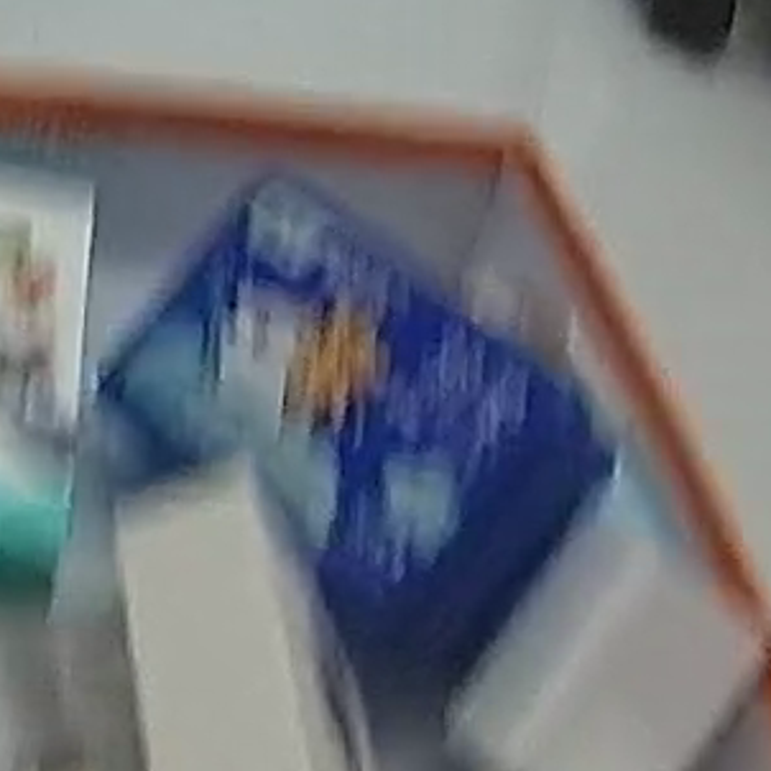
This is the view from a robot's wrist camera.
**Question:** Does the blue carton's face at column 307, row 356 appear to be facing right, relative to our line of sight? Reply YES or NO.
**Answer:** NO

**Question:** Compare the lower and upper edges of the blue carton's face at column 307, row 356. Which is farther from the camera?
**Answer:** the upper edge

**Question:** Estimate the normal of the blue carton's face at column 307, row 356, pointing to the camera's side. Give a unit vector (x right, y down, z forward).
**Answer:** x=-0.33, y=-0.44, z=-0.83

